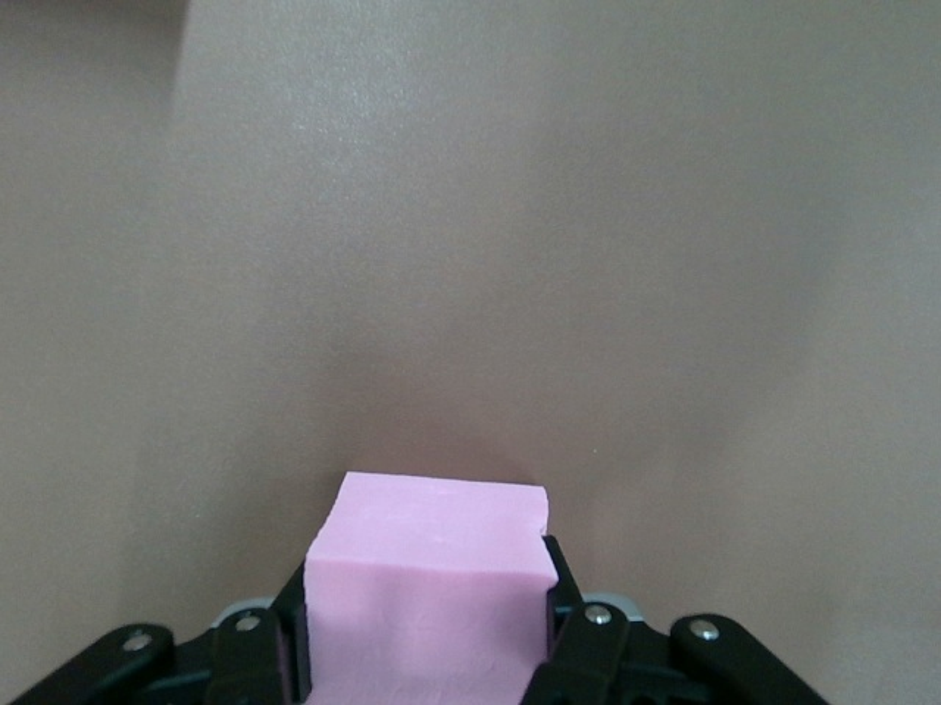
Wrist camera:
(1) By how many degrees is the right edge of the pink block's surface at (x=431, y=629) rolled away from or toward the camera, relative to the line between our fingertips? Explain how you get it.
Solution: Normal (right, down, forward): [0.02, 0.04, -1.00]
Line between the fingertips: [1.00, -0.01, 0.00]
Result: Away from the camera by 1°
